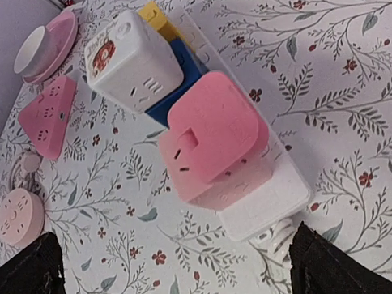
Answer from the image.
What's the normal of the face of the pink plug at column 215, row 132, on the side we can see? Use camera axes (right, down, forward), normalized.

[-0.61, -0.18, -0.77]

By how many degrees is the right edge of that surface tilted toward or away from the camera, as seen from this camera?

35° toward the camera.

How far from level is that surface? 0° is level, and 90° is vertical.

11°.

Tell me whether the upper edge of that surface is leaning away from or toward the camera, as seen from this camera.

Away from the camera.

